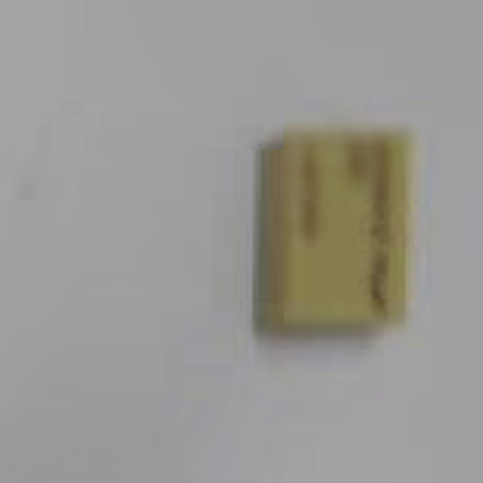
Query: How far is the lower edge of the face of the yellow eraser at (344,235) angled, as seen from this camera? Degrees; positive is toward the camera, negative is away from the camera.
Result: 8
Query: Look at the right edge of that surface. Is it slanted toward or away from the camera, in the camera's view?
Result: Away from the camera
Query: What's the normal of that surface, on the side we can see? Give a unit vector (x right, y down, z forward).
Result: [0.43, -0.13, -0.89]
